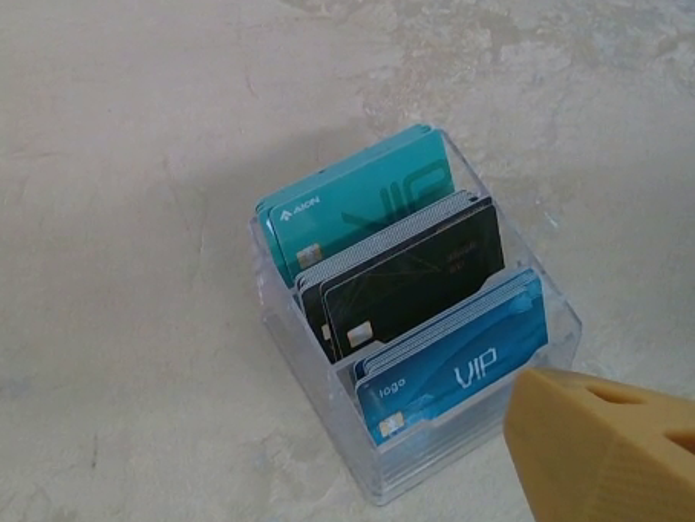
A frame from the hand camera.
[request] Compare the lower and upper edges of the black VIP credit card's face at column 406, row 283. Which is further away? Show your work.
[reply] Normal (right, down, forward): (0.52, 0.33, -0.79)
Result: lower
